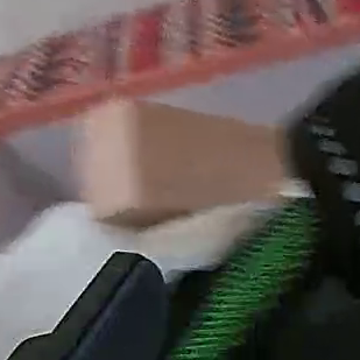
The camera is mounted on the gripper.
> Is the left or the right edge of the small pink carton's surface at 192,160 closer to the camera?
the left edge
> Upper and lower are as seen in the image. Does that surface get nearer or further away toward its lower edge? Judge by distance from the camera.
nearer
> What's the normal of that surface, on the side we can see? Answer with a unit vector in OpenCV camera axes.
(0.57, -0.40, -0.71)
